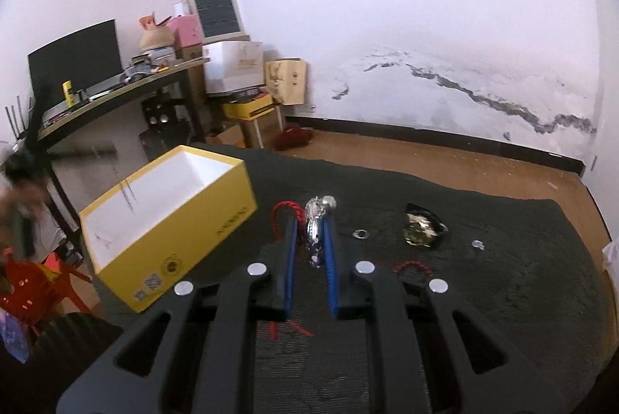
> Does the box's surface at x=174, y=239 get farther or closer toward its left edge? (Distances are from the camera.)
Closer
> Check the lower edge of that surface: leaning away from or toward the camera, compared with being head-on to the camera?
Away
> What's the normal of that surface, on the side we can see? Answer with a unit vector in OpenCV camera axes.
x=0.85, y=0.26, z=-0.46
